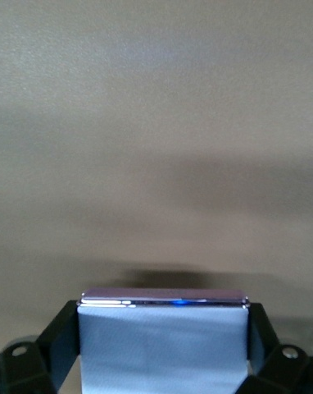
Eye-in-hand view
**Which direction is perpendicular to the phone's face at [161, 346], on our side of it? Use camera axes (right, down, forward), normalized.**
(-0.11, 0.13, -0.99)

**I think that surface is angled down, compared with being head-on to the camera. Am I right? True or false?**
True.

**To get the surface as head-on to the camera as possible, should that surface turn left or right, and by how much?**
Turn it 6 deg right.

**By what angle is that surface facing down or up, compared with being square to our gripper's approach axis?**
1 deg down.

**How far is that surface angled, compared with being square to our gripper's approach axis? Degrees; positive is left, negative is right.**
1

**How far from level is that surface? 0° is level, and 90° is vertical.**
5 deg.

